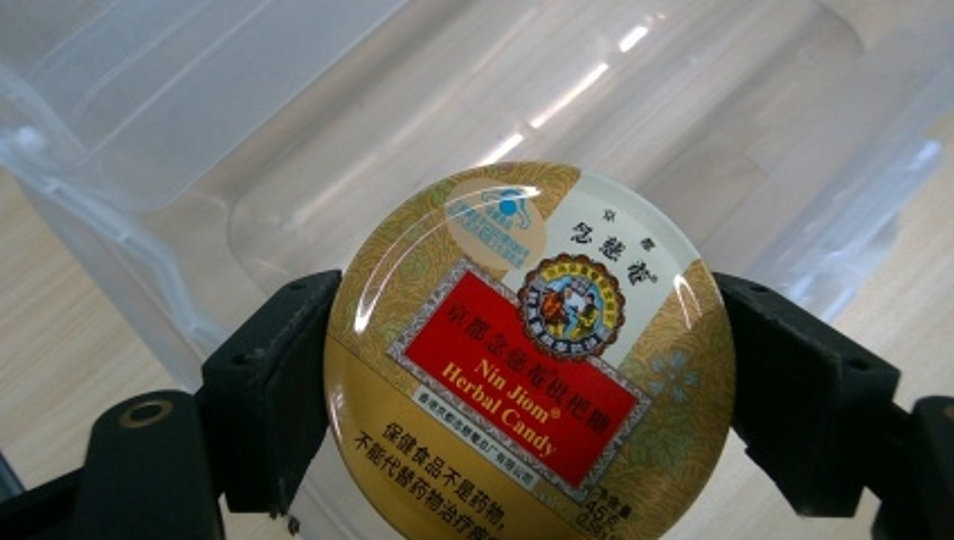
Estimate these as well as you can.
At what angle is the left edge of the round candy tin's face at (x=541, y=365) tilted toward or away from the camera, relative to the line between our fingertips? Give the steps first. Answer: Normal (right, down, forward): (-0.01, -0.08, -1.00)
Line between the fingertips: (1.00, 0.00, 0.00)
Result: away from the camera by 1°
